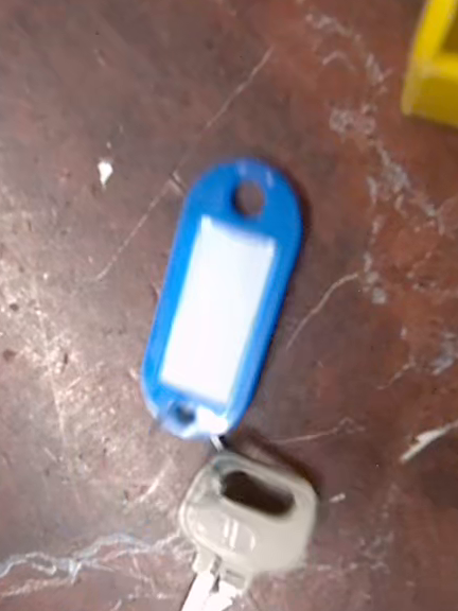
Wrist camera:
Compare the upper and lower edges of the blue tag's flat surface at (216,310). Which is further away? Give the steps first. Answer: Normal (right, down, forward): [-0.10, 0.14, -0.98]
Result: lower
